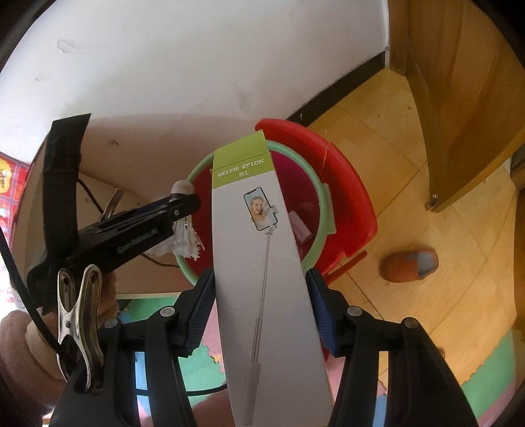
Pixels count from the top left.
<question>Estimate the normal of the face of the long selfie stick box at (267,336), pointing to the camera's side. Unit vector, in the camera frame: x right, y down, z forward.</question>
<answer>x=-0.21, y=-0.65, z=-0.73</answer>
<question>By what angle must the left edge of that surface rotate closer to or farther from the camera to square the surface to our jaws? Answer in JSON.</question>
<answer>{"turn": "closer", "degrees": 12}</answer>
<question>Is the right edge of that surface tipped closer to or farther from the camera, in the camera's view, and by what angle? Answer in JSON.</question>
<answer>{"direction": "closer", "degrees": 11}</answer>
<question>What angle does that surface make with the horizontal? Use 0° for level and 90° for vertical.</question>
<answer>27 degrees</answer>
